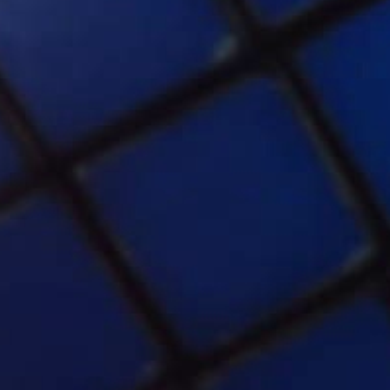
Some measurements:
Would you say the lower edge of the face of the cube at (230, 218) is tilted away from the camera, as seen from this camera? yep
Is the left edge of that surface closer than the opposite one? nope
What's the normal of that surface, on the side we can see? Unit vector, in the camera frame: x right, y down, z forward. x=-0.25, y=0.28, z=-0.93
